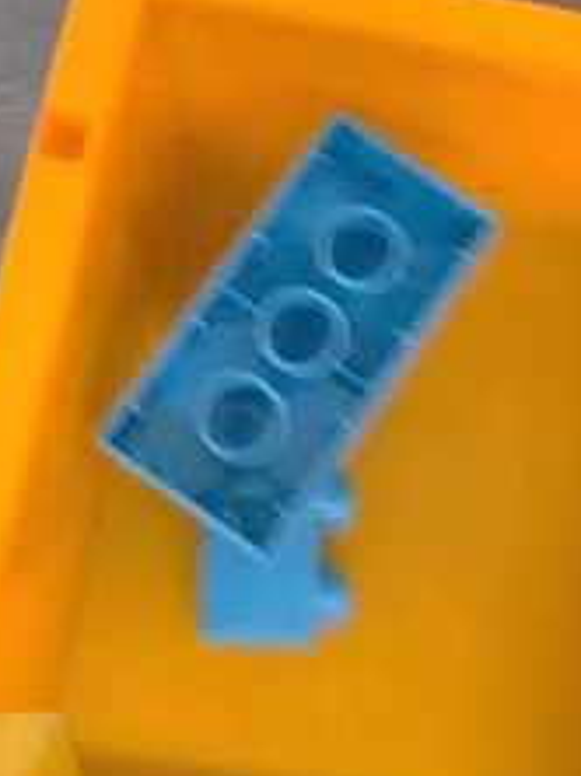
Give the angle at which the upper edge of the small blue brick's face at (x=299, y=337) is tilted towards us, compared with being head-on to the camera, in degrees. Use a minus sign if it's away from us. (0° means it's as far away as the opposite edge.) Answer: -7
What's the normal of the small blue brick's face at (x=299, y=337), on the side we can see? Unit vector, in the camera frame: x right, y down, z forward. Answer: [0.01, -0.09, -1.00]
